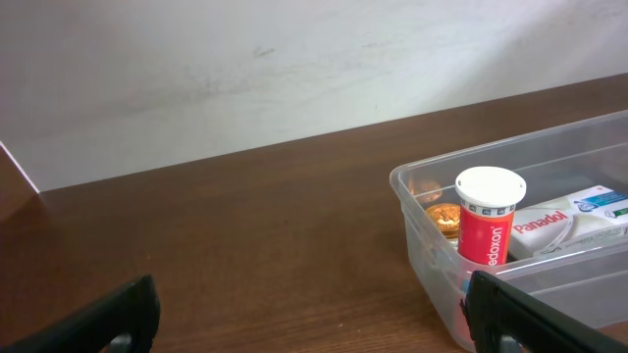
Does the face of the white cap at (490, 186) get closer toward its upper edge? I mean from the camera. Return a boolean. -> false
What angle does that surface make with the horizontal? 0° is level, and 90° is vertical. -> 5°
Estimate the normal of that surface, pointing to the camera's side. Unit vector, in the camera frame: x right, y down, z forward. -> [-0.16, -0.80, -0.57]
